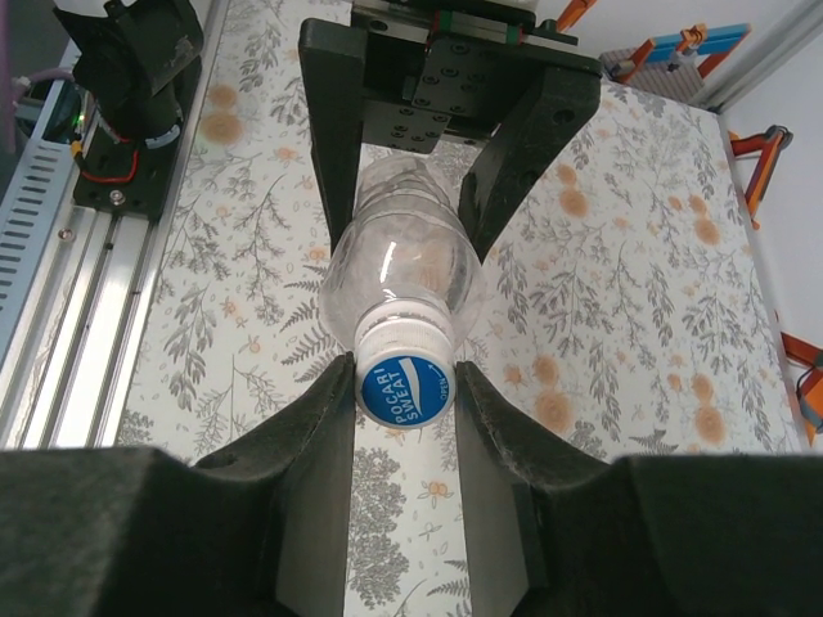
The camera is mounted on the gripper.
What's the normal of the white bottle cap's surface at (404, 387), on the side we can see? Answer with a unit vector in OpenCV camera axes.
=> x=0.03, y=0.45, z=-0.89
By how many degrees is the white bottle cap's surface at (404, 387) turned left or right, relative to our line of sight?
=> Right by 1 deg.
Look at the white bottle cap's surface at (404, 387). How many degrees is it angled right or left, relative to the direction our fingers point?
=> Right by 3 deg.
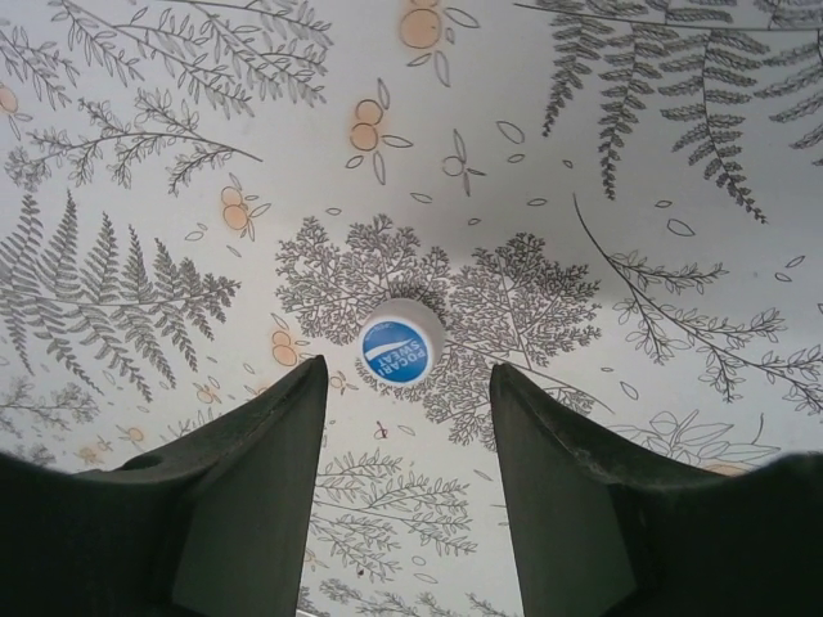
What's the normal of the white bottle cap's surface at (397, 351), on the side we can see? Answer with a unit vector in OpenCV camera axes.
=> x=-0.25, y=0.37, z=-0.89
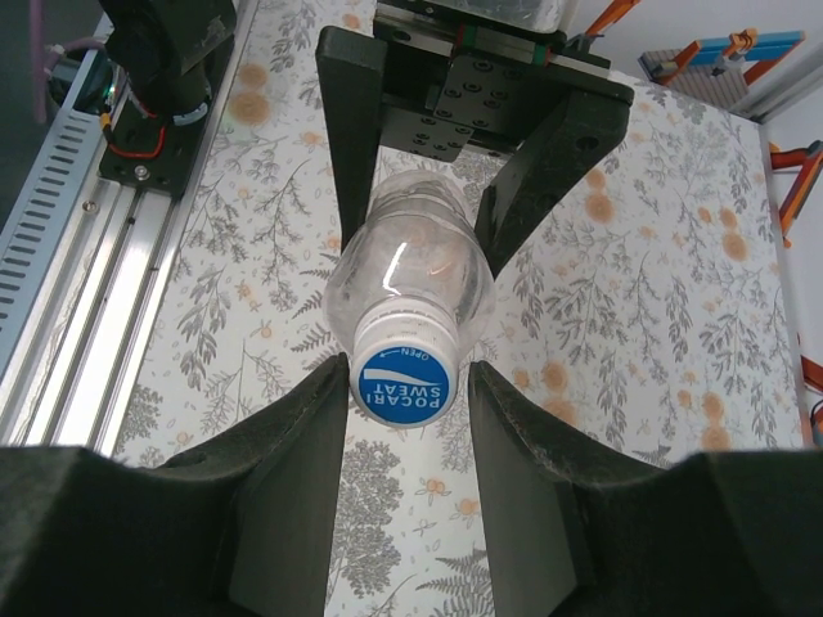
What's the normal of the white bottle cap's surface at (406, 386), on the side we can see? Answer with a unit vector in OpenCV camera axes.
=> x=0.04, y=0.33, z=-0.94
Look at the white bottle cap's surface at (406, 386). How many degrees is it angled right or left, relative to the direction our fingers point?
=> Right by 3 deg.
